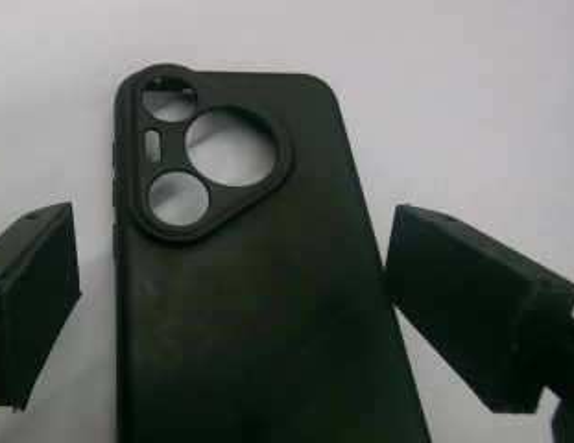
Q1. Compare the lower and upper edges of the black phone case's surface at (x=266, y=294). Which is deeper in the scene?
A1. The upper edge.

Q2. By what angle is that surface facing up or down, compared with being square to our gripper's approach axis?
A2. Up by 40 deg.

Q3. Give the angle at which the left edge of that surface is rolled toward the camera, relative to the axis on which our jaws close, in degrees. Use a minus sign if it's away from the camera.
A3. 6

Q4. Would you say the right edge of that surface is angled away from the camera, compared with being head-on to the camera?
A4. Yes.

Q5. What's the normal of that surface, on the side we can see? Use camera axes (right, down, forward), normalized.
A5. x=0.31, y=-0.38, z=-0.87

